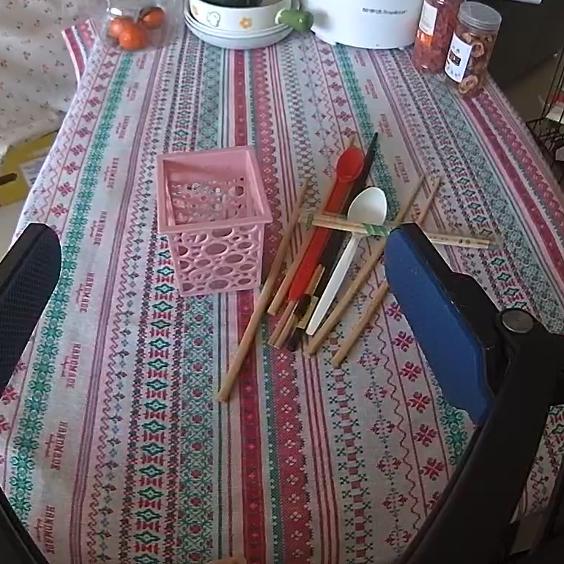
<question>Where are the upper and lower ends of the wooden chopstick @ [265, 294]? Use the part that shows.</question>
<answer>[306, 182] and [220, 402]</answer>
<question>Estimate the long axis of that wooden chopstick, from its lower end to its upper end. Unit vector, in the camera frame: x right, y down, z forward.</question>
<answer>[0.28, -0.81, 0.51]</answer>
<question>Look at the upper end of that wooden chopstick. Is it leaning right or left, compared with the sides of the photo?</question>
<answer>right</answer>
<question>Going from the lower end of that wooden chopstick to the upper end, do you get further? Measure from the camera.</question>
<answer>yes</answer>
